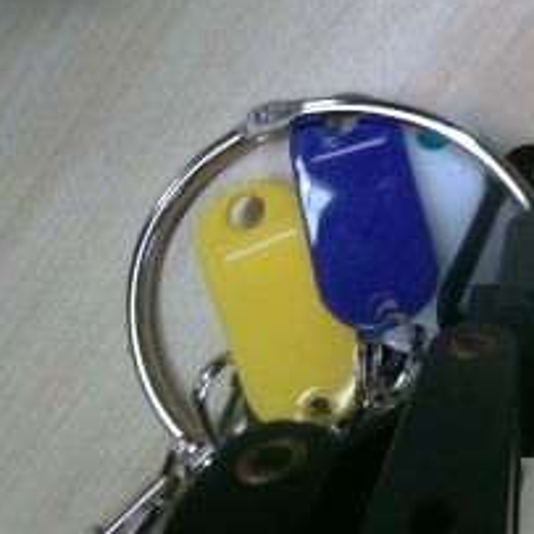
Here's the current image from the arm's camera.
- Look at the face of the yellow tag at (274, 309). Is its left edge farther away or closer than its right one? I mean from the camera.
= farther away
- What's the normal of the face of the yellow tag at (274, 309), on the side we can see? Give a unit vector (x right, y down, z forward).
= [-0.41, -0.04, -0.91]
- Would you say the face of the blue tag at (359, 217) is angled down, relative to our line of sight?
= no
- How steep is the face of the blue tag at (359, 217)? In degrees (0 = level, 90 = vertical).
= 16°
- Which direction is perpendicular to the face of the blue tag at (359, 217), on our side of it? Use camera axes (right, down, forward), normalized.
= [-0.26, -0.09, -0.96]
